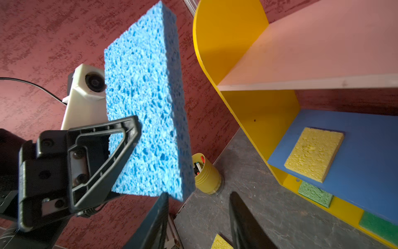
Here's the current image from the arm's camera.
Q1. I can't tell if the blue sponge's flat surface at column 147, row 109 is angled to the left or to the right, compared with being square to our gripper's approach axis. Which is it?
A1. left

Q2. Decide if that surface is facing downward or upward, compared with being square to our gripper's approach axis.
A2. up

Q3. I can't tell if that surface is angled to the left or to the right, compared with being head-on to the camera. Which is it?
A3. left

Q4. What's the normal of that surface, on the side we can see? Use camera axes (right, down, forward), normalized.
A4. x=-0.50, y=-0.03, z=-0.87

